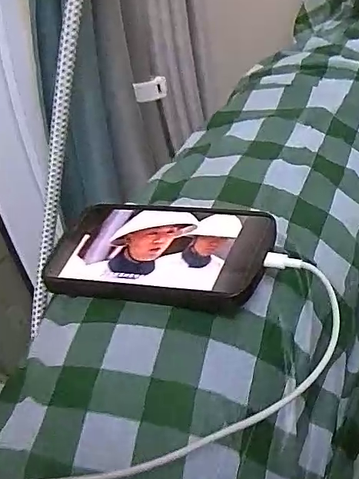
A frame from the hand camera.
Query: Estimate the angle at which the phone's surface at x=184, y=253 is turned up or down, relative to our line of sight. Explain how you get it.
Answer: Normal (right, down, forward): x=-0.23, y=-0.77, z=-0.59
Result: 51 degrees up
